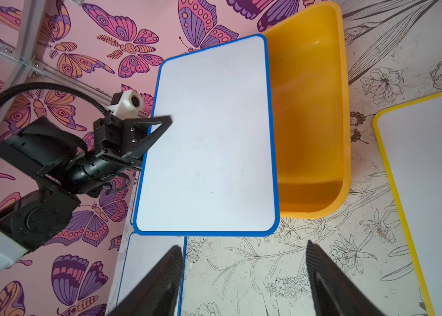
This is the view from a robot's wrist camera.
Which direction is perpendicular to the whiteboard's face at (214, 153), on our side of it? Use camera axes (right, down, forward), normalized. x=-0.42, y=-0.29, z=-0.86
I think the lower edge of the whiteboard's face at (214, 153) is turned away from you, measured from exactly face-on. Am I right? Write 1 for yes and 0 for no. 0
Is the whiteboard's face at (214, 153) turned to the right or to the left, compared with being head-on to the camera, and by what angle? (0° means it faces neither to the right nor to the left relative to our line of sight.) left by 28 degrees
